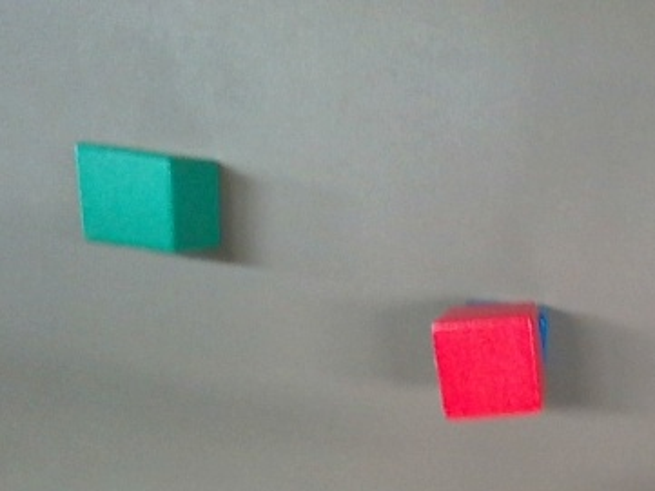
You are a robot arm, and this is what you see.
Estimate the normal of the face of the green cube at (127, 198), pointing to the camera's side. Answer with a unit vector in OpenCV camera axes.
(-0.34, 0.06, -0.94)
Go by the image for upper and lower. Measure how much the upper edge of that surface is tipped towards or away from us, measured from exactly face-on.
Towards by 2 degrees
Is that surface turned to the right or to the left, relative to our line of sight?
Left
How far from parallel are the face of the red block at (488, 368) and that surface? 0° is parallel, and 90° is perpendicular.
4 degrees
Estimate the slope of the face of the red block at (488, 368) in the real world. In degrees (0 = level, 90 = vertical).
4 degrees
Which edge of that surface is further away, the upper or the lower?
Lower
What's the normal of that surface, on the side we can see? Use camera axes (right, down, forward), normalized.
(-0.27, 0.09, -0.96)
